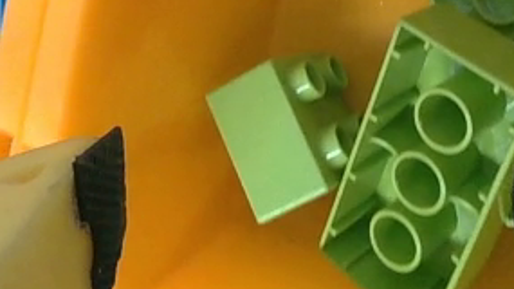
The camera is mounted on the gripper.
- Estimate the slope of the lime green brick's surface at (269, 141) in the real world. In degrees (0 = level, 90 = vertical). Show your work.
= Normal (right, down, forward): (-0.50, 0.17, -0.85)
Up: (-0.47, 0.16, -0.87)
Result: 2 degrees
